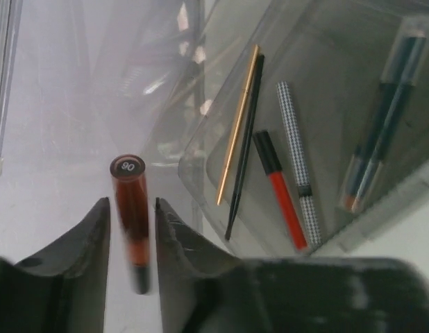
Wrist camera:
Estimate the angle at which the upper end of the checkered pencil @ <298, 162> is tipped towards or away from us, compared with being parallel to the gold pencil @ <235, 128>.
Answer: away by 14 deg
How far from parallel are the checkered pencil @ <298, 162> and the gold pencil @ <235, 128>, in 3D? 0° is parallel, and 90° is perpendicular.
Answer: 30 deg
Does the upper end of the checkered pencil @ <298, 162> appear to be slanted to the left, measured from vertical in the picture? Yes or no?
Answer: yes
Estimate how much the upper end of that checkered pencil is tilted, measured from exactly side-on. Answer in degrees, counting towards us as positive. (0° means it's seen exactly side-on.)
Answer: -4
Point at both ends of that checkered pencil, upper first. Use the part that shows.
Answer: <281, 81> and <316, 245>
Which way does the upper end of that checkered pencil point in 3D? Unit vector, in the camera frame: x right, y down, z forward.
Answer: [-0.16, -0.98, 0.10]
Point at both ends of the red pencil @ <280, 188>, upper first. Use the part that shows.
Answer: <259, 131> and <302, 249>
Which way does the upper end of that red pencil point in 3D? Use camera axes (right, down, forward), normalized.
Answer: [-0.29, -0.94, 0.15]
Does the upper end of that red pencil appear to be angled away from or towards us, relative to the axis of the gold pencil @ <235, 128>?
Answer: away
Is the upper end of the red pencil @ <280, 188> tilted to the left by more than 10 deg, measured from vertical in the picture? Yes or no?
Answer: yes
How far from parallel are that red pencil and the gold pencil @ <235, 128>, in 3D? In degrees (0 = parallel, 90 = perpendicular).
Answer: 38 deg
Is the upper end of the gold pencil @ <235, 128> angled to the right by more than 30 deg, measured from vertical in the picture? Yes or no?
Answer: no
